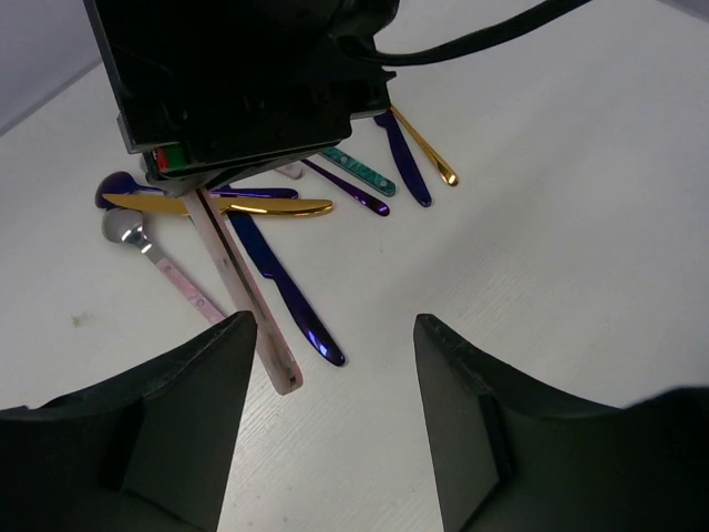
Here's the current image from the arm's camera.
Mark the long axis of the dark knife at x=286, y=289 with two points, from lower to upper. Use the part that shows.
x=339, y=367 and x=233, y=210

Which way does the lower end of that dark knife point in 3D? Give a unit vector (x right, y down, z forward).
x=0.57, y=0.73, z=-0.37

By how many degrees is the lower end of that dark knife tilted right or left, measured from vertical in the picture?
34° right

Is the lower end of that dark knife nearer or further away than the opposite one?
nearer

